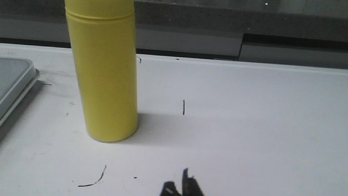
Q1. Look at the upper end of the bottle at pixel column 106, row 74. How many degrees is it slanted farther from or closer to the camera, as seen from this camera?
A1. 30 deg closer

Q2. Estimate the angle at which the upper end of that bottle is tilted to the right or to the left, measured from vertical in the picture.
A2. 6 deg left

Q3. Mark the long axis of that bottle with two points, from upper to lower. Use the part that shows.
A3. column 98, row 0 and column 113, row 141

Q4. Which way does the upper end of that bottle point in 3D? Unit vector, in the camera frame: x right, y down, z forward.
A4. [0.07, -0.84, -0.54]

